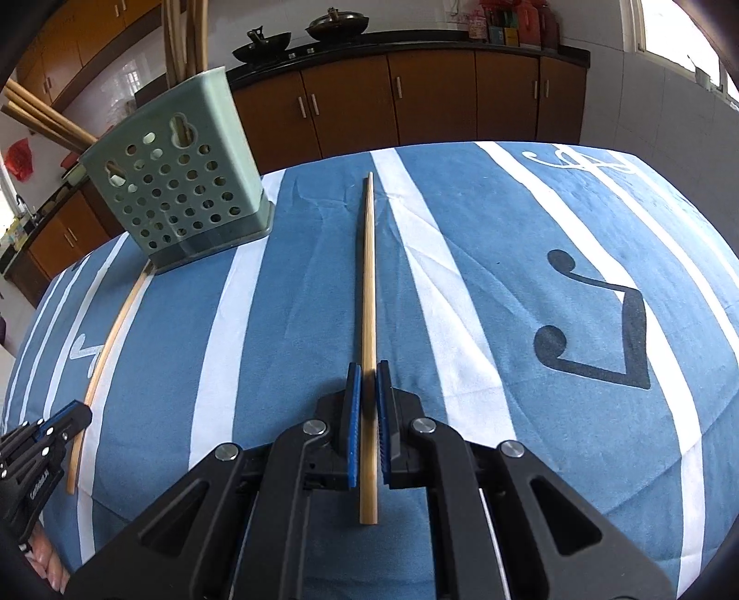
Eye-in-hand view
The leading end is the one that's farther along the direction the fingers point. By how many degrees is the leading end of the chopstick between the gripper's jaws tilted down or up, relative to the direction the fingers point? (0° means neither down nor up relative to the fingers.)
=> up by 36°
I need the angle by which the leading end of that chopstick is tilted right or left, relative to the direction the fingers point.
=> 0°
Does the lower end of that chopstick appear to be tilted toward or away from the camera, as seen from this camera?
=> toward
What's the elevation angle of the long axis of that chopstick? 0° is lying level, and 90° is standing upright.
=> 1°
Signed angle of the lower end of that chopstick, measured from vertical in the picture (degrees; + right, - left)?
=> 0
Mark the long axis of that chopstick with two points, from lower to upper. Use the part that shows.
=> (x=368, y=524) and (x=369, y=172)
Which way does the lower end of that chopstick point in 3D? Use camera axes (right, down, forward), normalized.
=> (0.00, 0.78, -0.63)
